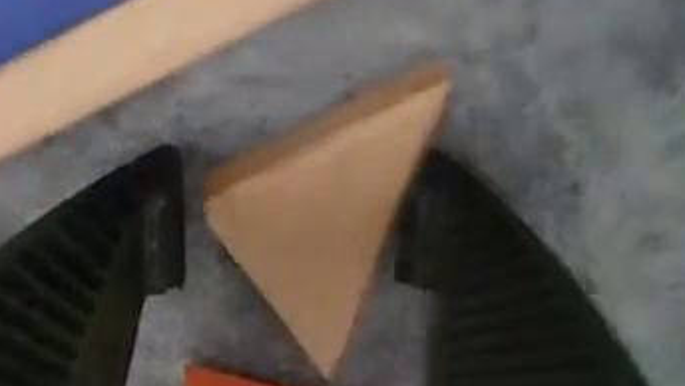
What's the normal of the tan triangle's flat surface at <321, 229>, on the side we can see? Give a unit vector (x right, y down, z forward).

(0.18, 0.54, -0.82)

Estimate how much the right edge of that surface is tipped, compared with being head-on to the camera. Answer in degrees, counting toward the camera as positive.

-11

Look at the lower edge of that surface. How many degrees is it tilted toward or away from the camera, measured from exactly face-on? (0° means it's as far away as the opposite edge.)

Away by 35°.

